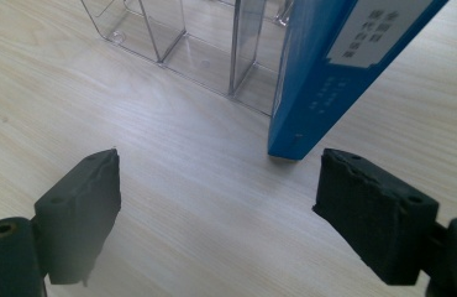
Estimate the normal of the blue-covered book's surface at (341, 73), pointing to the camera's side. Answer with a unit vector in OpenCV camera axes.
x=-0.15, y=0.92, z=-0.35
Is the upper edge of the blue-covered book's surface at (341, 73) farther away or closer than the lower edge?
Closer.
